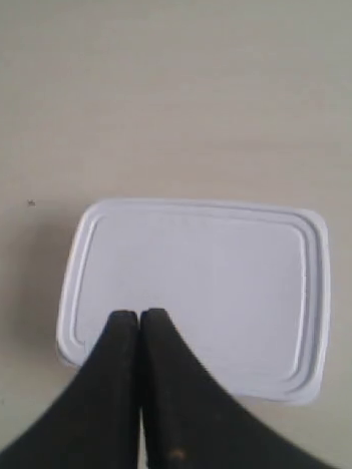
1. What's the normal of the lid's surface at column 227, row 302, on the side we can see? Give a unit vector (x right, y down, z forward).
[-0.17, -0.32, -0.93]
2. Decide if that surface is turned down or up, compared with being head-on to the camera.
Up.
